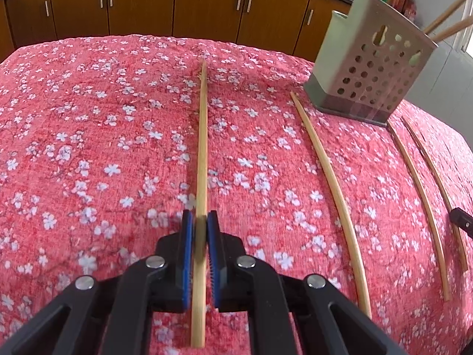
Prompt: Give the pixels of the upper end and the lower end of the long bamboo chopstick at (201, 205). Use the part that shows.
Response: (204, 60) and (197, 348)

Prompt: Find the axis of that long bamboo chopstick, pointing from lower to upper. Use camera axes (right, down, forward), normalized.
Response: [-0.07, -0.81, 0.58]

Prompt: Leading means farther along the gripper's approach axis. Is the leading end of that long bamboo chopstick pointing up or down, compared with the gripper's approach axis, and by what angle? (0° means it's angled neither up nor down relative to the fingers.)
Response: up by 36°

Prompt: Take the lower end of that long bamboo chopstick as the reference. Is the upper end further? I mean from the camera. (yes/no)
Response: yes

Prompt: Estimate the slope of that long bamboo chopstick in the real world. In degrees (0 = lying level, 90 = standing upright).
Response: 1°

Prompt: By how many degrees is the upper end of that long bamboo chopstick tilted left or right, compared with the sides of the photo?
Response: right by 1°

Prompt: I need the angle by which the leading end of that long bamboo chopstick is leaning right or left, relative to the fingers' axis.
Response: right by 2°

